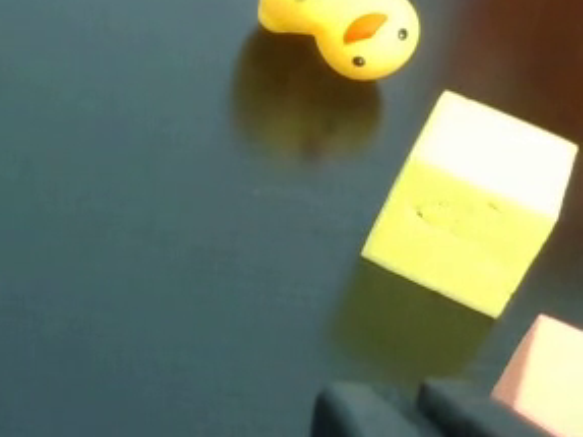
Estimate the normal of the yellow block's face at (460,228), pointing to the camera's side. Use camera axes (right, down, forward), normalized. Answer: x=-0.29, y=0.52, z=-0.80
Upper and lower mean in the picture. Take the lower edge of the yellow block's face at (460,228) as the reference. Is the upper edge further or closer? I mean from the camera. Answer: closer
